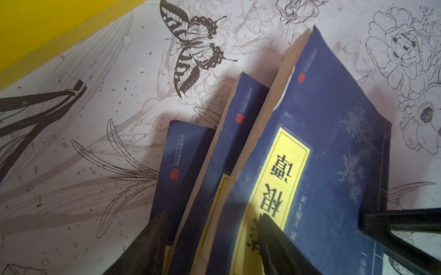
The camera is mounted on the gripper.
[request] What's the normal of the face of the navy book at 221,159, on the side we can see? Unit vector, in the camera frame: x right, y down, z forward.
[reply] x=0.36, y=-0.20, z=-0.91
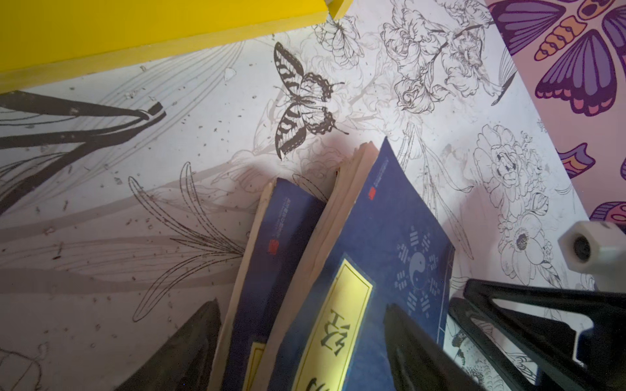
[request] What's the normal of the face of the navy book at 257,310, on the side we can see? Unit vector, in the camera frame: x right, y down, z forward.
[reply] x=0.52, y=-0.34, z=-0.79
